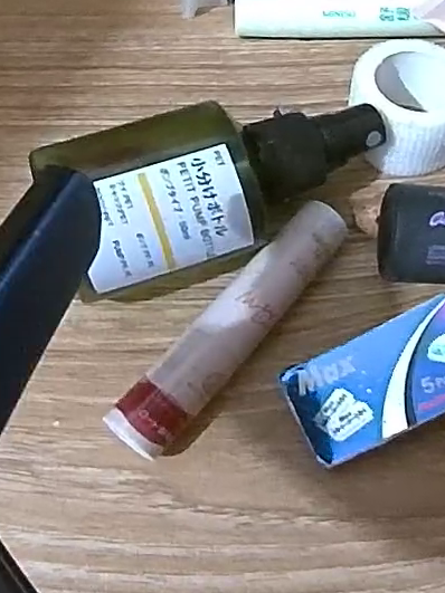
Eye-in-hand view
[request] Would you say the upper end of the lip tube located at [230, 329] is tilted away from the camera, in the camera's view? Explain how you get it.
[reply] Ends: upper [334, 210]; lower [124, 443]
Axis, lower to upper (right, down, forward): (0.63, -0.70, 0.32)
Result: Yes
